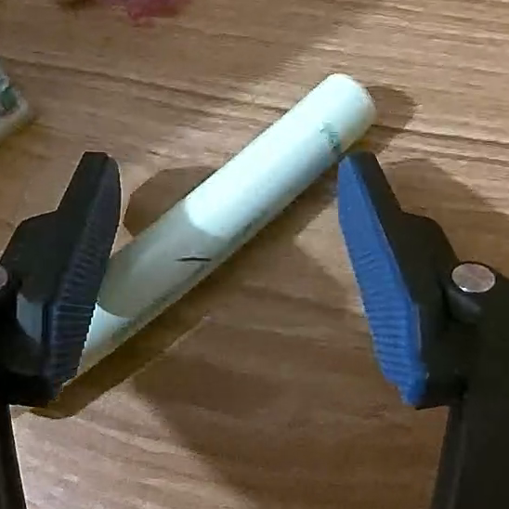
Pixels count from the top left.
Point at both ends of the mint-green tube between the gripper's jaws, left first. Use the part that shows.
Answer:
(59, 358) and (360, 83)
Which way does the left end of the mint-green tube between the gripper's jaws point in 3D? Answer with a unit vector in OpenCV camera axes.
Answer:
[-0.70, 0.69, -0.15]
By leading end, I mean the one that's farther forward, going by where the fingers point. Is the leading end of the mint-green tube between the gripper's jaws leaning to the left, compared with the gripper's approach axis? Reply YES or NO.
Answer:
NO
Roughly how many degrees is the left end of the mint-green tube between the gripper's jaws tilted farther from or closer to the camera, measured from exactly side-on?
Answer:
Closer to the camera by 9 degrees
